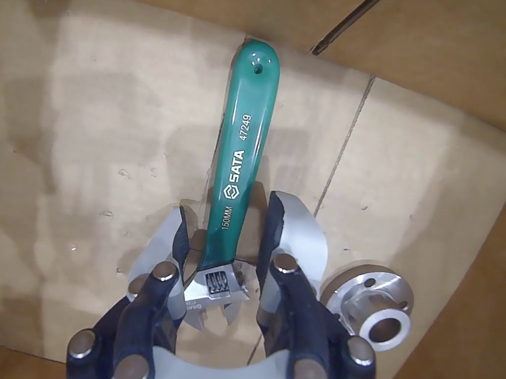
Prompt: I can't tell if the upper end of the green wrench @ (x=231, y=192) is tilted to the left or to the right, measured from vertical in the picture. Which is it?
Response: right

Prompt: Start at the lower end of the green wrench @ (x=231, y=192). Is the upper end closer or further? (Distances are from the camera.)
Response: closer

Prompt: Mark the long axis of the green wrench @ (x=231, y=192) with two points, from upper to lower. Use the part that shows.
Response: (x=259, y=41) and (x=205, y=330)

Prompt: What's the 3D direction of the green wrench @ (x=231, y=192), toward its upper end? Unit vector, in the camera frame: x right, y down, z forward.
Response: (0.20, -0.95, -0.22)

